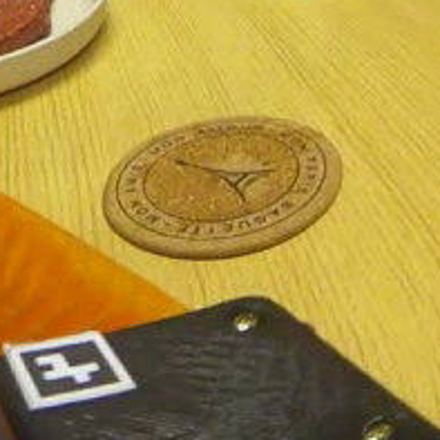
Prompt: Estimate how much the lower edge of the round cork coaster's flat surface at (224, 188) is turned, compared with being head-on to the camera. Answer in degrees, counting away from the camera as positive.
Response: -47

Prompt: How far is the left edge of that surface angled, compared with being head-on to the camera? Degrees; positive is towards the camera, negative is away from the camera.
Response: -1

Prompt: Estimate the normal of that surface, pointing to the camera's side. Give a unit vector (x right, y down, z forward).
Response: (0.00, -0.70, -0.72)

